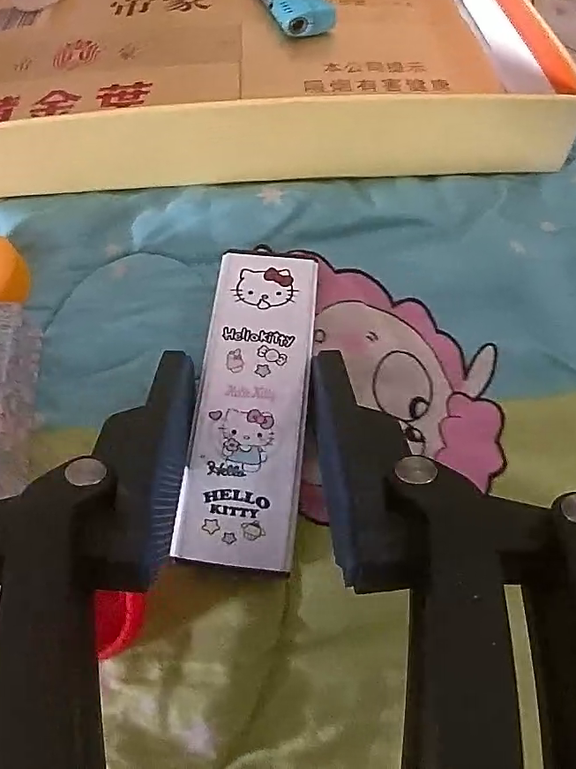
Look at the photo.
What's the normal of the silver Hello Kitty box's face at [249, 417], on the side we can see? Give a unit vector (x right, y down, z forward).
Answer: (0.08, -0.31, -0.95)
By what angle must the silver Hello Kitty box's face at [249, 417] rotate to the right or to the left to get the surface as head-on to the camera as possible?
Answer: Turn it left by 1°
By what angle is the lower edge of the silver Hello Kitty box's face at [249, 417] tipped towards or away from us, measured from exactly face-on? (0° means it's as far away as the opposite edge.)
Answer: Towards by 15°
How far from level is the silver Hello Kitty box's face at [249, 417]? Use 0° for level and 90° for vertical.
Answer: 6°
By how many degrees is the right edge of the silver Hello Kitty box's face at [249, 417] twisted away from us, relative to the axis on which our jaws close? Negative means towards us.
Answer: 2
